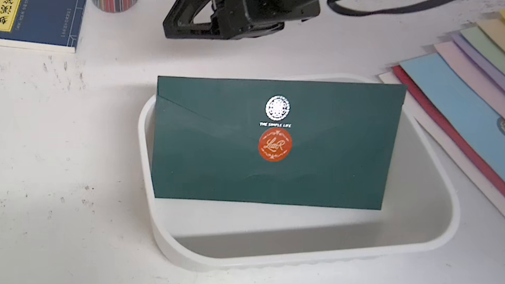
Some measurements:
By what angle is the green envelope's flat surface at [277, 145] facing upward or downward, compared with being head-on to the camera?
11° down
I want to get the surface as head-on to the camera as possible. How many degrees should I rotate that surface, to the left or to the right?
turn it 24° left
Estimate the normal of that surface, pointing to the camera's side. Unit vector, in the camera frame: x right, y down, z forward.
(0.35, 0.17, -0.92)
